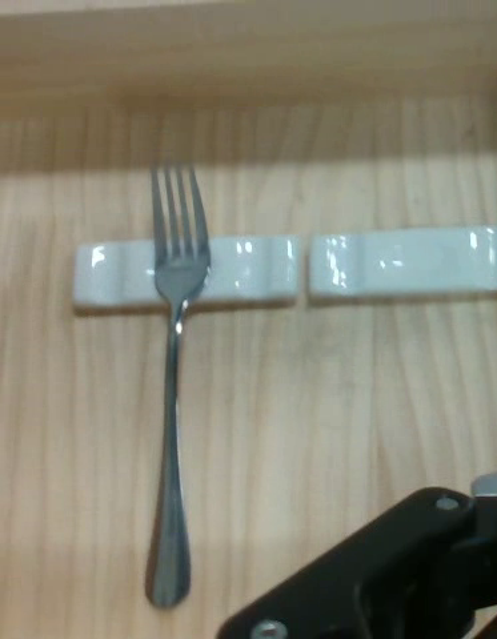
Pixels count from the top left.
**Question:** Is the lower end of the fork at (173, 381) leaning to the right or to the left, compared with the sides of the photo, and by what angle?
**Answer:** left by 2 degrees

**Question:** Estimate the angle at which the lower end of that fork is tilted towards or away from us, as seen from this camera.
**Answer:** towards by 6 degrees

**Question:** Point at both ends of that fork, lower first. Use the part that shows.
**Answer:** (165, 607) and (179, 167)

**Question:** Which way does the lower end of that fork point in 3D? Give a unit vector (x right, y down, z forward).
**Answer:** [-0.01, 0.98, -0.17]

